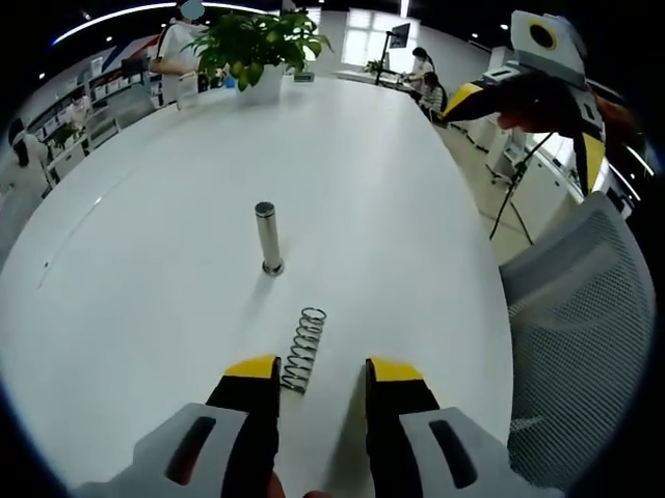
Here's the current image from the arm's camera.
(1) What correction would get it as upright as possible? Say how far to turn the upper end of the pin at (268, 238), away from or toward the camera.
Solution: turn it away from the camera by 1°
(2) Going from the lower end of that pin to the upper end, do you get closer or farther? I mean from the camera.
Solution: closer
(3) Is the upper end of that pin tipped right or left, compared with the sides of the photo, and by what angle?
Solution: left by 8°
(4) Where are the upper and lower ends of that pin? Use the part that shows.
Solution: (264, 201) and (274, 275)
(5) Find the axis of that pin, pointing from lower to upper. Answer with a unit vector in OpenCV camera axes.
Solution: (0.13, -0.64, -0.76)
